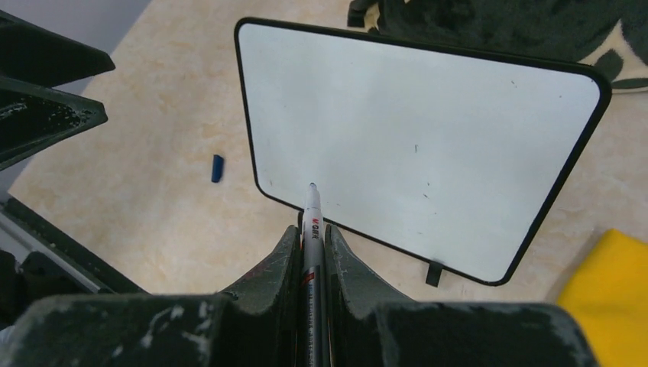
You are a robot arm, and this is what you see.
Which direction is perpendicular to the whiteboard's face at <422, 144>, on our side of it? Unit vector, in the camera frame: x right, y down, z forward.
x=-0.50, y=0.52, z=-0.69
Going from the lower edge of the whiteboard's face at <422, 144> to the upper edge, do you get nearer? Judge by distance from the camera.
Yes.
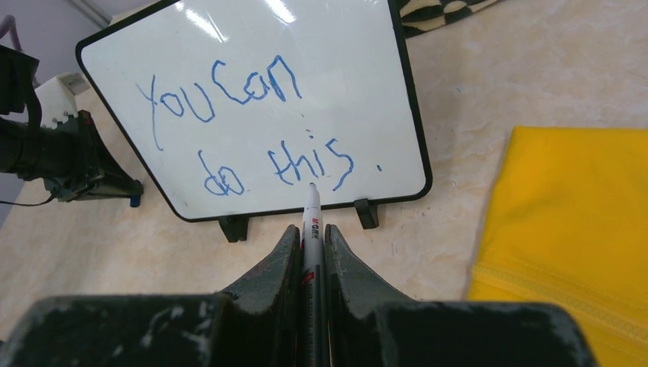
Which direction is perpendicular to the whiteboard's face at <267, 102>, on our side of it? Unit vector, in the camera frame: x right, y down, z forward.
x=-0.29, y=0.53, z=-0.80
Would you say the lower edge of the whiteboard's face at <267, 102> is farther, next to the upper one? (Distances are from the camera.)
Yes.
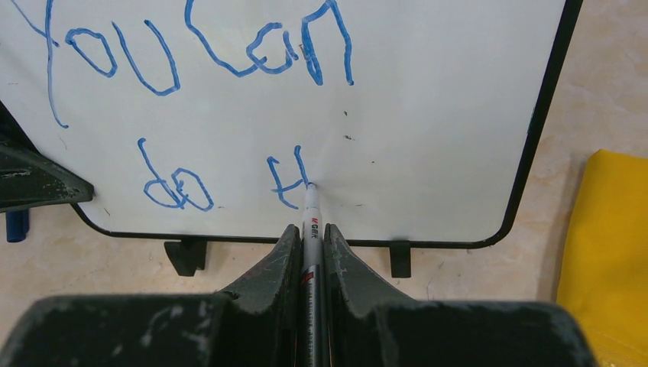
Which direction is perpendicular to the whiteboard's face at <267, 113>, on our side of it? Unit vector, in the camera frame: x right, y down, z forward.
x=-0.16, y=0.61, z=-0.78
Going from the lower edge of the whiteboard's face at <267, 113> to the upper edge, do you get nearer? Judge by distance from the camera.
Yes.
